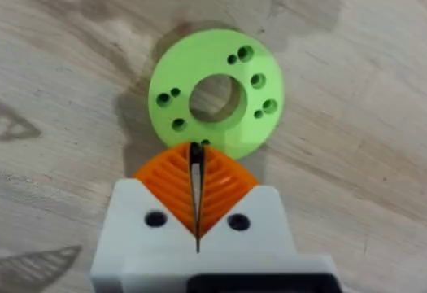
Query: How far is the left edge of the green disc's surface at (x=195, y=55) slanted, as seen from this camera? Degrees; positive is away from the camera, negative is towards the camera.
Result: -7
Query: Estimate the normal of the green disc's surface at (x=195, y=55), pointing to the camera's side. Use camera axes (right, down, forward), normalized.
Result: [0.18, 0.38, -0.91]
